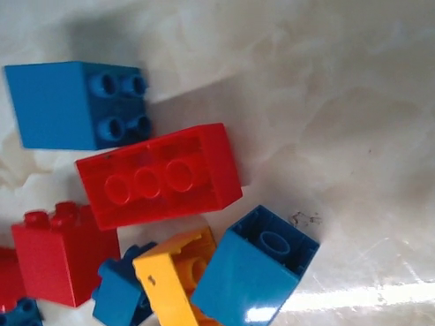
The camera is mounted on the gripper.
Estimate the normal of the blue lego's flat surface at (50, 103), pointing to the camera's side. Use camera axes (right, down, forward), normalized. x=-0.47, y=0.18, z=-0.86
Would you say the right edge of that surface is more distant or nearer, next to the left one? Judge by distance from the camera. nearer
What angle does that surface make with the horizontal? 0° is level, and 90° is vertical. 1°
